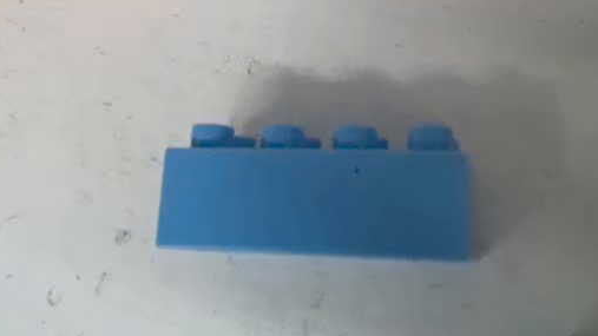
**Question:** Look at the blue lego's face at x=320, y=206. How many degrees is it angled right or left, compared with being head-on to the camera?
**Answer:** 14° left

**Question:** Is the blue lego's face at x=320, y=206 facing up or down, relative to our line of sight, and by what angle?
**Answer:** 3° up

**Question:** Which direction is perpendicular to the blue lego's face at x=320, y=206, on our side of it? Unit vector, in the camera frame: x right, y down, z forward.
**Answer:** x=-0.27, y=-0.09, z=-0.96

